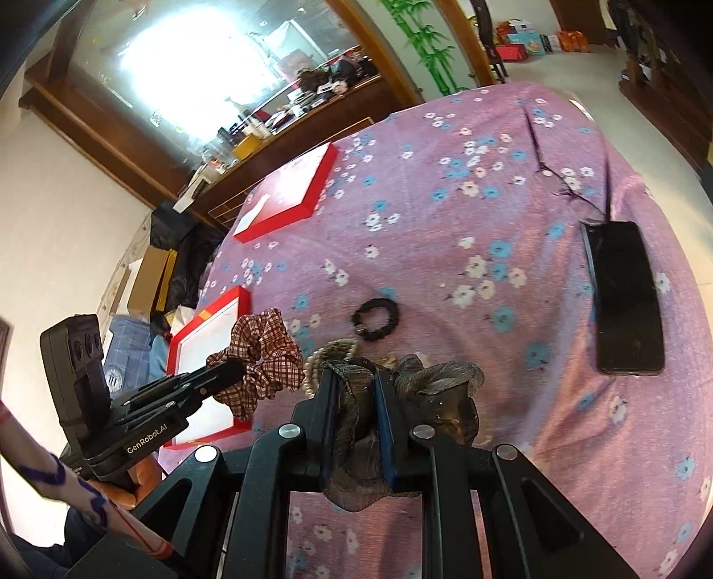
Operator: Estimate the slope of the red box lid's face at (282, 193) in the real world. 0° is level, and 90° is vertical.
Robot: 1 degree
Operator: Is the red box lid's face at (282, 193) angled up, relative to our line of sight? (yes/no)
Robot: yes
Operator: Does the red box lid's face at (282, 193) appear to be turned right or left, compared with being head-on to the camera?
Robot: left
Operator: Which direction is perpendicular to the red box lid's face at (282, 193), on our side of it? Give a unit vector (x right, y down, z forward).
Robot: x=-0.51, y=-0.48, z=-0.71
